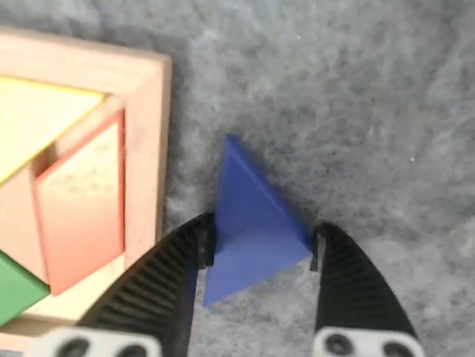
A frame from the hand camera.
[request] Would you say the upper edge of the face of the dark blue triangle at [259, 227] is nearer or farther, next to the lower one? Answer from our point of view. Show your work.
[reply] Normal (right, down, forward): [0.00, 0.40, -0.92]
Result: Nearer.
